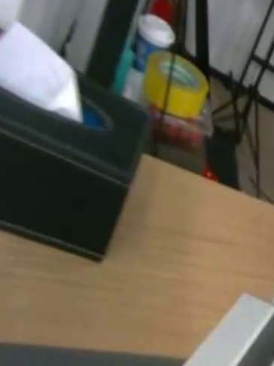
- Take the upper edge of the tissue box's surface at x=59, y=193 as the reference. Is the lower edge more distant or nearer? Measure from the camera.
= more distant
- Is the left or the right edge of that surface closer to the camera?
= right
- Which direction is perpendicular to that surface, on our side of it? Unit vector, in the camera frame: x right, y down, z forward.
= (-0.20, 0.59, -0.78)
